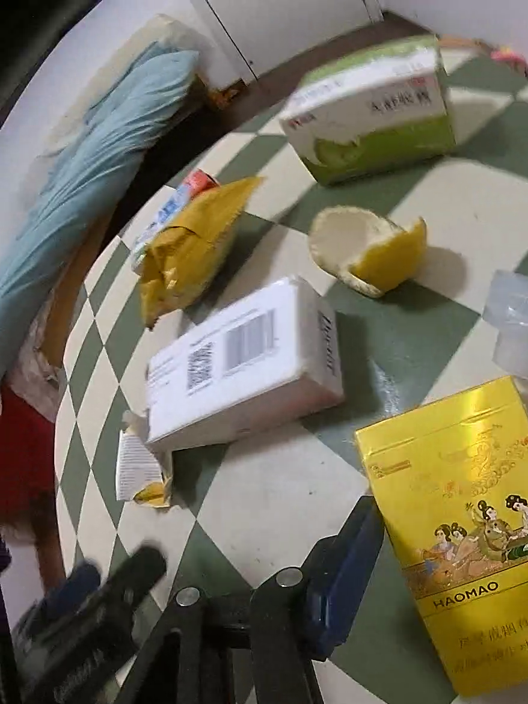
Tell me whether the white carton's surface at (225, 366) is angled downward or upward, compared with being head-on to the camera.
up
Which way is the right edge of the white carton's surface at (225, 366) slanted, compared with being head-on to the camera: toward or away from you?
toward
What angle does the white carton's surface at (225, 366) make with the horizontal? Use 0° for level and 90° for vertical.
2 deg
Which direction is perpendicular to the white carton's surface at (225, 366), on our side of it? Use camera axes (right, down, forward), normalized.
[-0.60, -0.33, -0.72]
